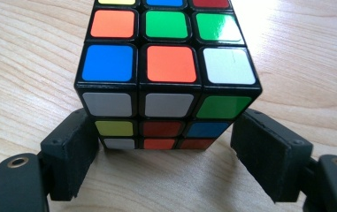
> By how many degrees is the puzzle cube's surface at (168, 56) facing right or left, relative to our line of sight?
8 degrees right
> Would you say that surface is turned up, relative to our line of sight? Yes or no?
Yes
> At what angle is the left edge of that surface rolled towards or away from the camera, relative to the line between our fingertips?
1 degree towards
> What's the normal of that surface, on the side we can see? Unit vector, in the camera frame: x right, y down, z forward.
(0.12, -0.46, -0.88)
